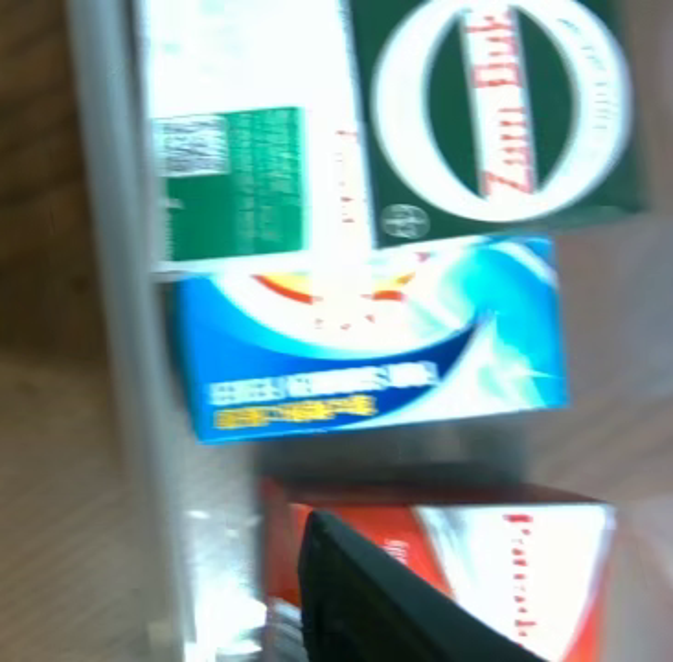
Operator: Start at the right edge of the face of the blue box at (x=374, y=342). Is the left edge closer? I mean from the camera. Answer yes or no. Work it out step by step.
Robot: Normal (right, down, forward): (0.33, 0.05, -0.94)
Result: Yes.
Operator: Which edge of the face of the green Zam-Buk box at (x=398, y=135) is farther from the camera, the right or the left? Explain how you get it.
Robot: Normal (right, down, forward): (0.30, 0.06, -0.95)
Result: Right.
